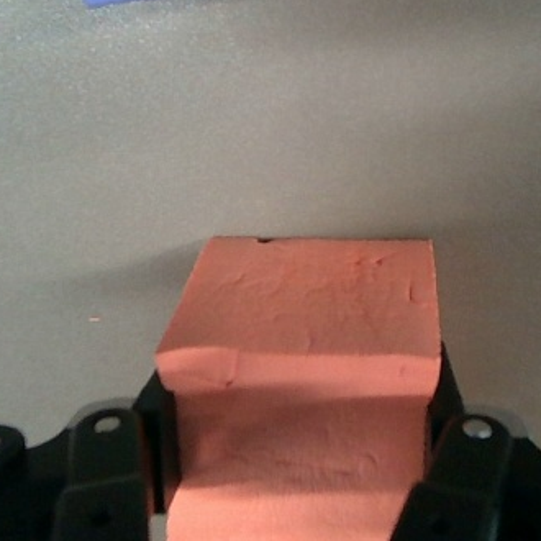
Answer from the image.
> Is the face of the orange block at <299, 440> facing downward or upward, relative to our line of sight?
Downward
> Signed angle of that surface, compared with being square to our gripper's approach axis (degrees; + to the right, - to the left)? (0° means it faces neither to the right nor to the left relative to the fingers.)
-1
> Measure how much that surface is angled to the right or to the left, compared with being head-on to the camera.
7° to the left
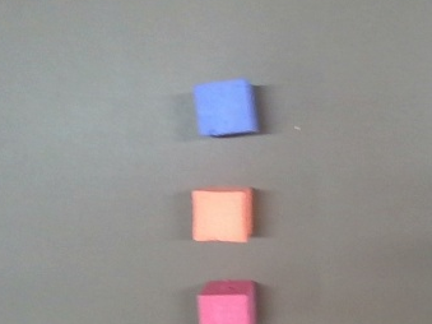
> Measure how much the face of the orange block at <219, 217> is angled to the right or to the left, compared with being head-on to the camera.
14° to the left
